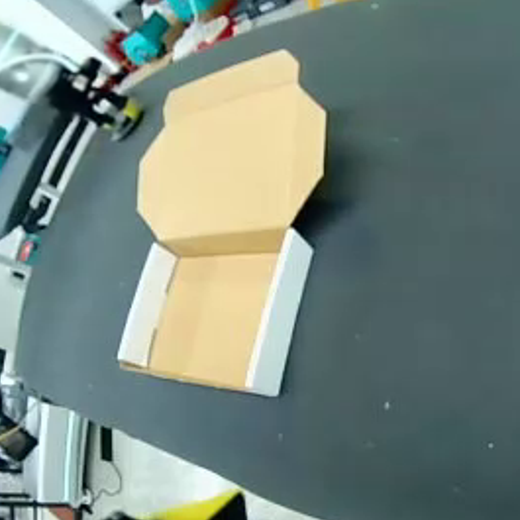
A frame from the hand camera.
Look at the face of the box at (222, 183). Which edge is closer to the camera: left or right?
right

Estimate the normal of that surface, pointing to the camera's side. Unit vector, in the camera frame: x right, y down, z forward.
x=-0.62, y=-0.03, z=-0.79

